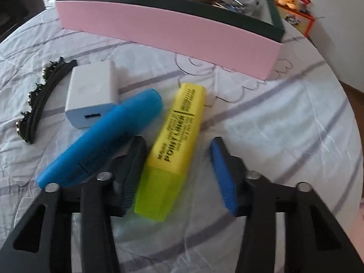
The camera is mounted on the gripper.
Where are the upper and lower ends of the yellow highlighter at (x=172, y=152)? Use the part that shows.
(x=194, y=83) and (x=149, y=219)
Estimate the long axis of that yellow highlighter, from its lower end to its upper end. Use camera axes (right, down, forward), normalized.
[0.26, -0.84, 0.48]
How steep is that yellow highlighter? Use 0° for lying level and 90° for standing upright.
1 deg
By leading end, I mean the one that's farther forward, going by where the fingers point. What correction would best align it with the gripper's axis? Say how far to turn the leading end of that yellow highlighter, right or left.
turn it 19 deg left
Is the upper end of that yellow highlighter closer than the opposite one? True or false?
false
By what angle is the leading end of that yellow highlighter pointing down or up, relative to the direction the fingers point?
33 deg up
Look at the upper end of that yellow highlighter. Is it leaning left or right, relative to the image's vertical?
right
